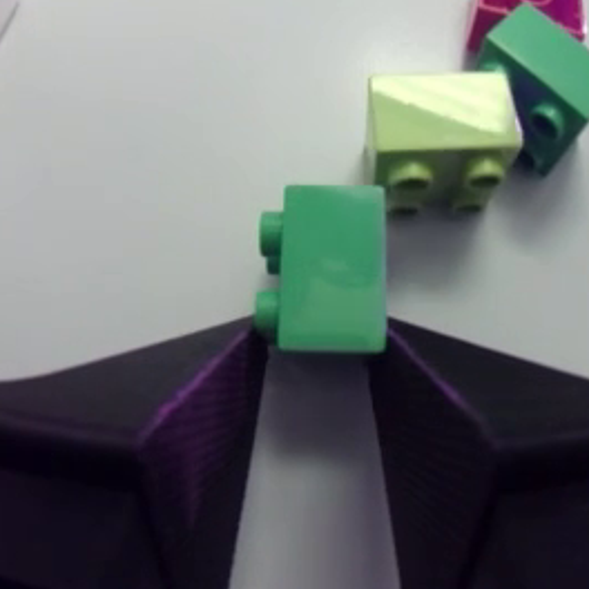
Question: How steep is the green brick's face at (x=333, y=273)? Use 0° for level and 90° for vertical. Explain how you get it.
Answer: Normal (right, down, forward): x=-0.07, y=-0.15, z=-0.99
Up: x=-0.10, y=-0.20, z=-0.98
Result: 3°

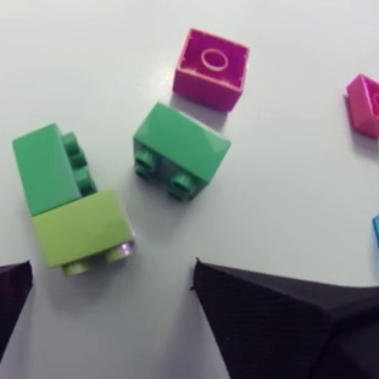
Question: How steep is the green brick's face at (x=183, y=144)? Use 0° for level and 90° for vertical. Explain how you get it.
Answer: Normal (right, down, forward): x=0.17, y=-0.22, z=-0.96
Up: x=0.18, y=-0.23, z=-0.96
Result: 1°

